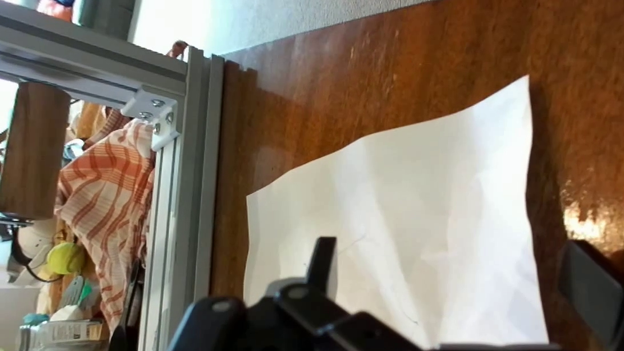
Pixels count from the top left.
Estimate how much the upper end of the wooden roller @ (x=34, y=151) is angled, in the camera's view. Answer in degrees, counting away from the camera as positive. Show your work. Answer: Ends: upper (x=46, y=84); lower (x=22, y=219)
Axis, lower to upper (right, down, forward): [0.08, -0.97, 0.21]
Result: 11
